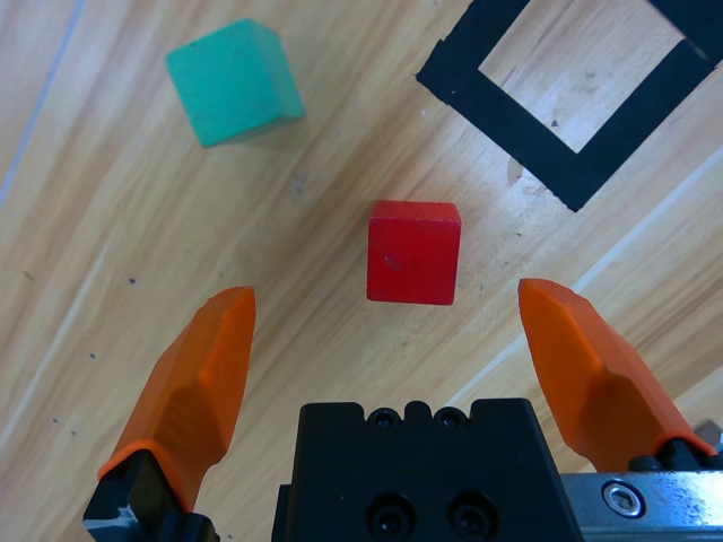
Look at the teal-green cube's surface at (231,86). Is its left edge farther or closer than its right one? farther
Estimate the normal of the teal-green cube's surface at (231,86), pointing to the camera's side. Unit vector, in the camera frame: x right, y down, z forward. [-0.13, 0.32, -0.94]
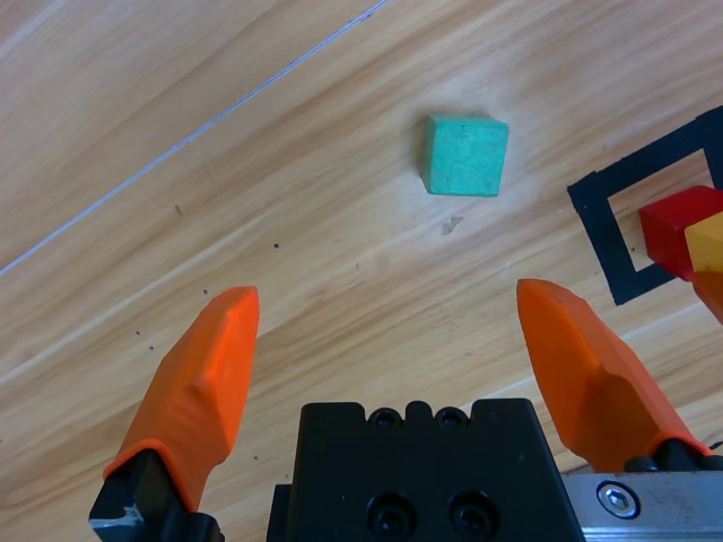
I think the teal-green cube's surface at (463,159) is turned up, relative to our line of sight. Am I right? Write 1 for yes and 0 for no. 0
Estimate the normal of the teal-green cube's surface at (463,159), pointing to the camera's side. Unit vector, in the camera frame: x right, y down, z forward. [-0.03, 0.39, -0.92]
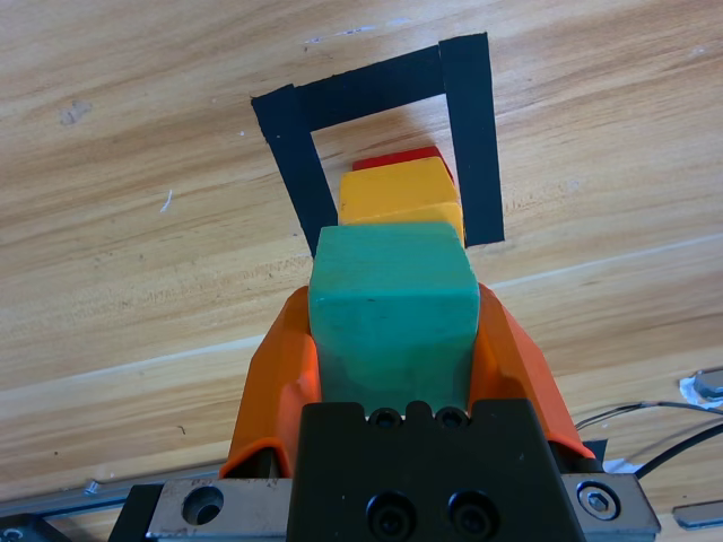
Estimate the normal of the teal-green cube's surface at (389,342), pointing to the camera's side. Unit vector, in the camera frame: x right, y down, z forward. [-0.02, 0.50, -0.87]
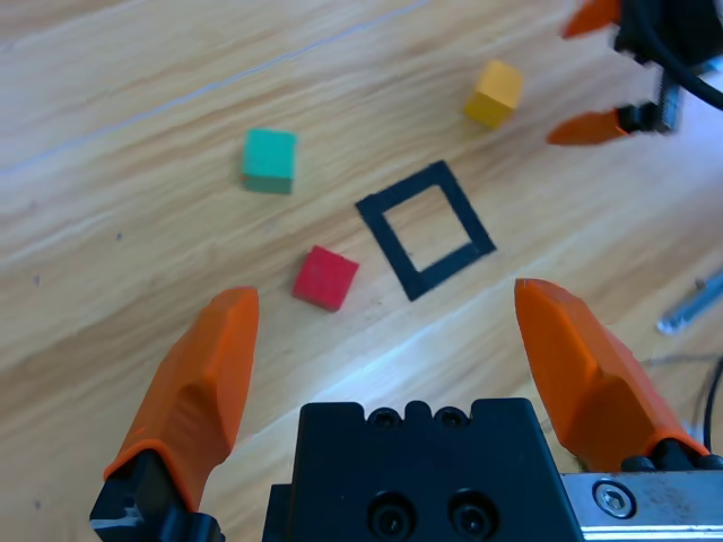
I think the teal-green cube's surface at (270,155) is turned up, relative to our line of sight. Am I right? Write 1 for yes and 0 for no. 1
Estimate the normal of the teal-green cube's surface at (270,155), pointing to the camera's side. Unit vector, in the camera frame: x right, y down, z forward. [0.18, -0.18, -0.97]
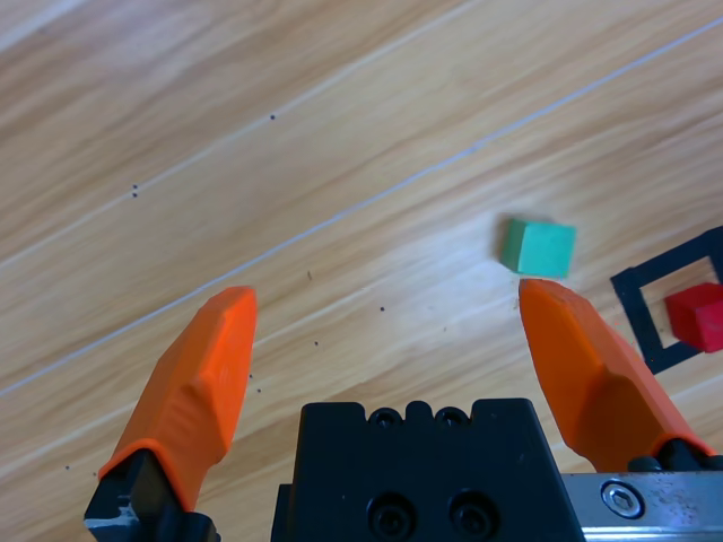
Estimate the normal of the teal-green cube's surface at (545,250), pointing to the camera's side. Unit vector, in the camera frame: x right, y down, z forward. [-0.01, 0.17, -0.99]
